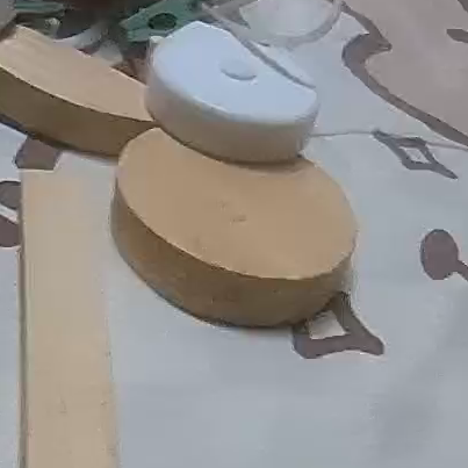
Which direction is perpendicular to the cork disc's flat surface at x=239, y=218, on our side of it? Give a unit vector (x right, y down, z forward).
[0.26, -0.75, -0.61]
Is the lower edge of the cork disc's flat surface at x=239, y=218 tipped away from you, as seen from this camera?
No
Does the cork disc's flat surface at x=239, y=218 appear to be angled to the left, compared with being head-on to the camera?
No
